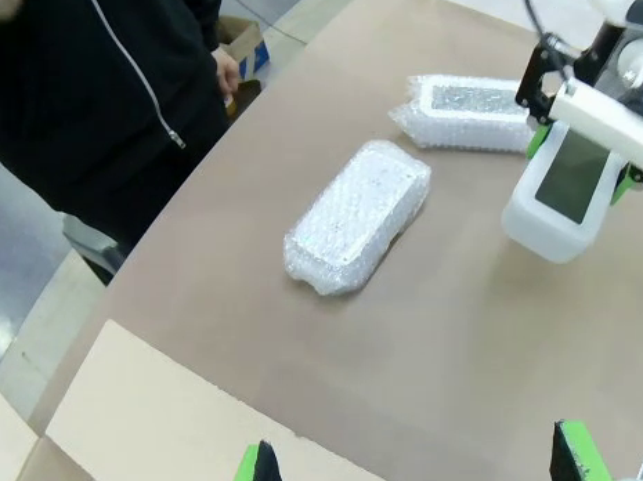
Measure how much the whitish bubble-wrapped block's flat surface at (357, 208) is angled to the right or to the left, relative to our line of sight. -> left by 6 degrees
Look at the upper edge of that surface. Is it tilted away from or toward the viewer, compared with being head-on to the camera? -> away
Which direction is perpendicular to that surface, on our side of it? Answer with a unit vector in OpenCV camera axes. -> (-0.15, -0.48, -0.86)
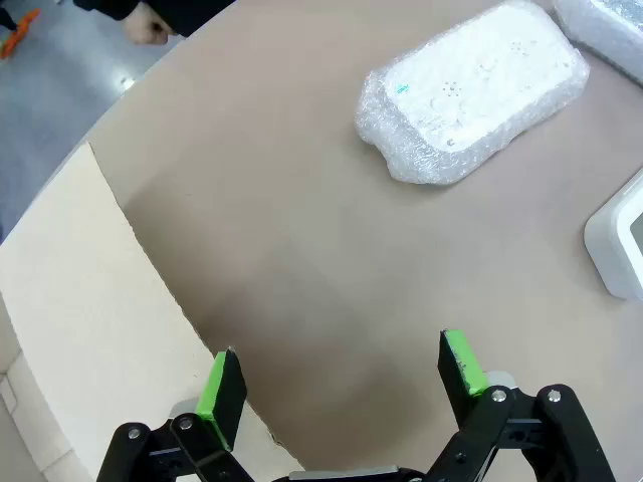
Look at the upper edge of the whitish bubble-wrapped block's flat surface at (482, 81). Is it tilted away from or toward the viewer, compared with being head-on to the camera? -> away
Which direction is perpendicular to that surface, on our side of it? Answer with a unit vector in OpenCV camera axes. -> (-0.17, -0.10, -0.98)
